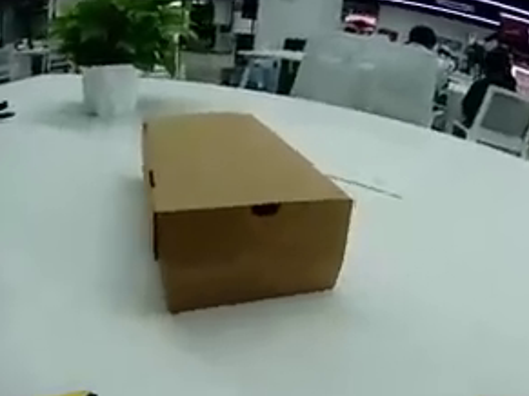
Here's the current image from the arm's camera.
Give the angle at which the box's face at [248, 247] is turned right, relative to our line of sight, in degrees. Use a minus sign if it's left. 19
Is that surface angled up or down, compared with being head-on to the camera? down
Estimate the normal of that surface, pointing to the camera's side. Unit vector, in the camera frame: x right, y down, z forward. (0.32, 0.41, -0.85)
